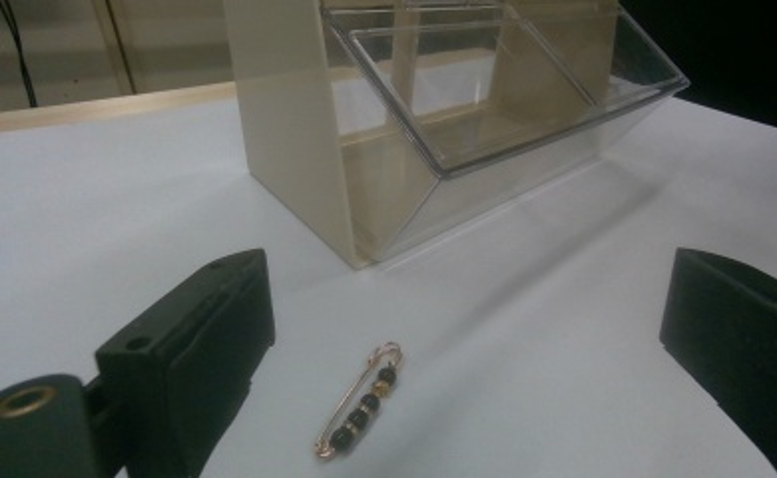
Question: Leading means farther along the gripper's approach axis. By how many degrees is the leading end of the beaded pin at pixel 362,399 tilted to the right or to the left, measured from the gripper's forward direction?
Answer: right by 24°

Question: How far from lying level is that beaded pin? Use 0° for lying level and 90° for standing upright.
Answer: 2°

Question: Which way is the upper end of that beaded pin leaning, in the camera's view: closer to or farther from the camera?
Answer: farther

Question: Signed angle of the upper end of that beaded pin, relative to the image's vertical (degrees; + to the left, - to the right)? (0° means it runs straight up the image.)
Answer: -33

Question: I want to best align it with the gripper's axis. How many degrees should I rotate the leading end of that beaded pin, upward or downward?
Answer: turn it down by 16°

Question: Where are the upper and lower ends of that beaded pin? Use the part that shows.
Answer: 397,345 and 323,459

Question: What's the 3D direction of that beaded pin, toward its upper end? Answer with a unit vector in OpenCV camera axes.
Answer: (0.46, -0.51, 0.73)

